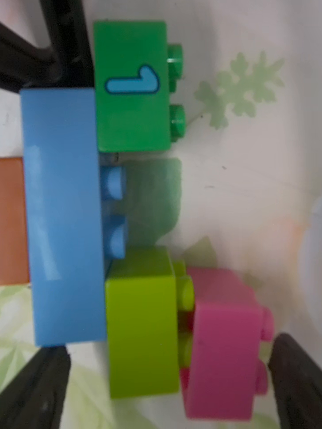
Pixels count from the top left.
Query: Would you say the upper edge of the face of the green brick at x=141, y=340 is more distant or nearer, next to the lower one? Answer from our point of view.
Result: nearer
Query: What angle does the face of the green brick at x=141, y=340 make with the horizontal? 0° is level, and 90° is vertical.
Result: 3 degrees
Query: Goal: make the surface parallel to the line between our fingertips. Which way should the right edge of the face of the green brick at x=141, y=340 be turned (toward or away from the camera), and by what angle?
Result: turn it 4 degrees toward the camera
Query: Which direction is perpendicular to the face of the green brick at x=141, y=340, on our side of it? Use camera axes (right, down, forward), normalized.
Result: [0.04, 0.21, -0.98]
